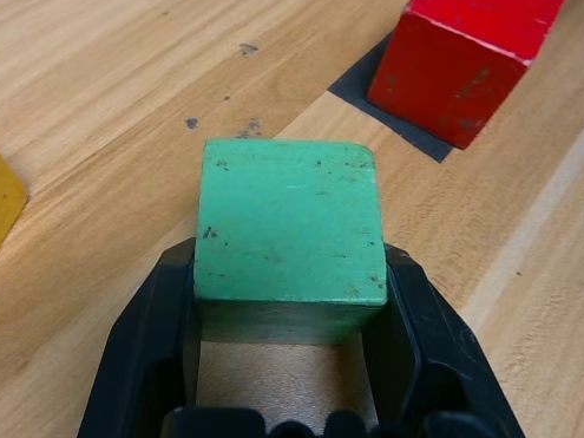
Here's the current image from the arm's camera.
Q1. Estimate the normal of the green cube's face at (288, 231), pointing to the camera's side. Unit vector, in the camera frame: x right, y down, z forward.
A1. [0.11, -0.46, -0.88]

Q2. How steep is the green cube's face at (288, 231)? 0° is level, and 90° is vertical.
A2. 3°

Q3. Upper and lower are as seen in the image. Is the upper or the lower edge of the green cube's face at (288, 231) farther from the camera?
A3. Upper

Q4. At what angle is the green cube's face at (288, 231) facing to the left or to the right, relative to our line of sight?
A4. 7° right

